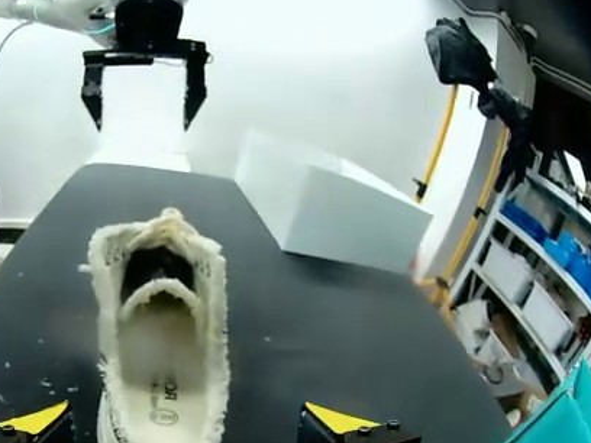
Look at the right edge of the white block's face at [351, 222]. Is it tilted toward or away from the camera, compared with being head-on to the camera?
Away
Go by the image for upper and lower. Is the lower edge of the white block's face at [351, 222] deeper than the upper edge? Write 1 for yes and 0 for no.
1
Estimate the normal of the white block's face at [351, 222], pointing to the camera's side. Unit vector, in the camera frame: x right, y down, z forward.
(0.34, 0.43, -0.84)
